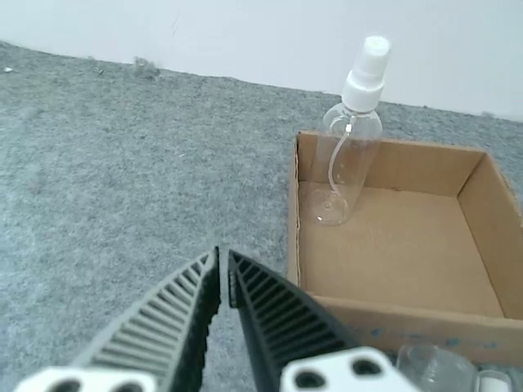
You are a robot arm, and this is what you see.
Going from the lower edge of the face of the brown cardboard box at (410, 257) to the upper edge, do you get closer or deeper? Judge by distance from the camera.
Deeper.

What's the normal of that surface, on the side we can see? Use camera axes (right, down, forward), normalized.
[0.06, -0.67, -0.74]

